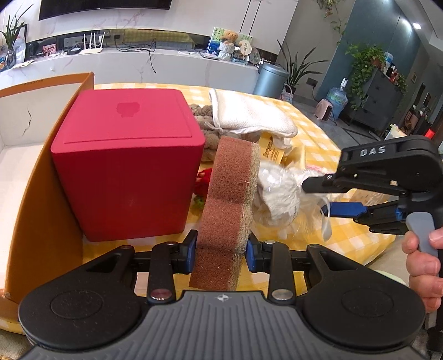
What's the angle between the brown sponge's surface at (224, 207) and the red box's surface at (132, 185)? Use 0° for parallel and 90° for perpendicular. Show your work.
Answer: Normal (right, down, forward): (-0.05, -0.16, -0.99)
Other normal: (0.33, 0.70, -0.63)
Result: 60 deg
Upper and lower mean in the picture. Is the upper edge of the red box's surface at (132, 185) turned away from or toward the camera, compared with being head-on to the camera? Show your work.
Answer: Normal (right, down, forward): (0.33, 0.70, -0.63)
Result: Toward the camera
